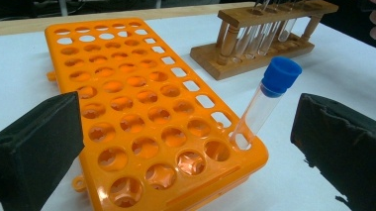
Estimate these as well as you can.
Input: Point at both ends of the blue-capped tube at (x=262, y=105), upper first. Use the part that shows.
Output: (x=290, y=59) and (x=236, y=147)
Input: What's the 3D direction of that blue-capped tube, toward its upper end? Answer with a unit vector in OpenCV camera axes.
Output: x=0.18, y=-0.67, z=-0.72
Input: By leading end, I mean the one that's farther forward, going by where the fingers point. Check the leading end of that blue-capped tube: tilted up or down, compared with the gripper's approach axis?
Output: down
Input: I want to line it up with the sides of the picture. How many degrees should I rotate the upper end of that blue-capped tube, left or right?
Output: turn it left by 32°
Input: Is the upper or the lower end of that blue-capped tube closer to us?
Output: the upper end
